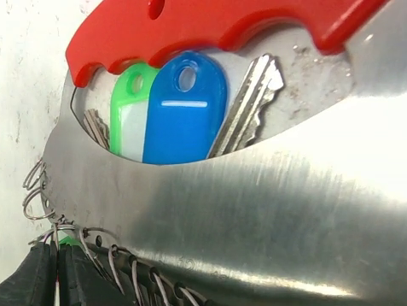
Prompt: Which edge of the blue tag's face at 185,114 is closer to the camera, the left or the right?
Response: right

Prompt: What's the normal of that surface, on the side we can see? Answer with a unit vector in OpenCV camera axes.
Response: x=-0.61, y=0.00, z=-0.79

